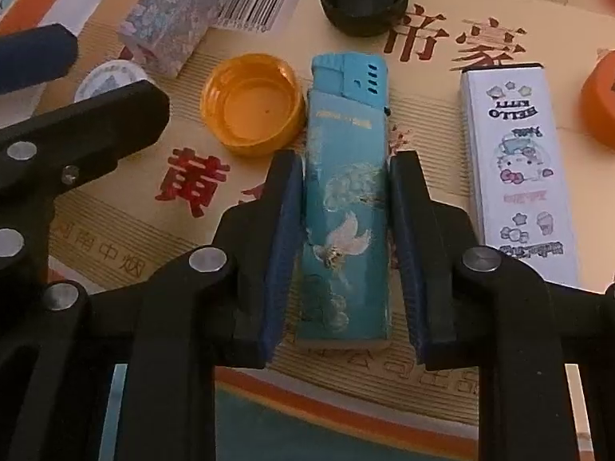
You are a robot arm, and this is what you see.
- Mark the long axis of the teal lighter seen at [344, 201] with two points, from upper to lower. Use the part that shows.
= [346, 52] and [343, 347]
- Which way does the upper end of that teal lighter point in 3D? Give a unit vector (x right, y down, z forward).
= (0.04, -0.98, 0.20)
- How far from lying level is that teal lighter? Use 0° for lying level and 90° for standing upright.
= 4 deg
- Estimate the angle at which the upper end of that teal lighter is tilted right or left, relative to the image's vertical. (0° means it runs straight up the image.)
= 1 deg right
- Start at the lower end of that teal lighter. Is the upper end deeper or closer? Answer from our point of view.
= deeper
